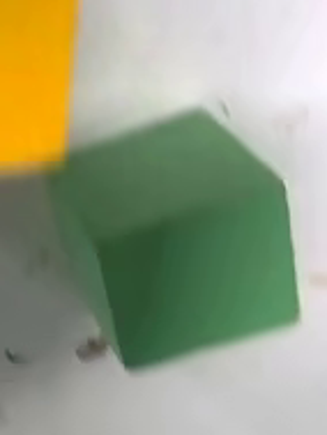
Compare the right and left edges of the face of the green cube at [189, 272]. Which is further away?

right

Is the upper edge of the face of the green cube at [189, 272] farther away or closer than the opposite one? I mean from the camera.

closer

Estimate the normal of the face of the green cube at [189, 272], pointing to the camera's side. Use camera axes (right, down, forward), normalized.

x=0.35, y=0.40, z=-0.84

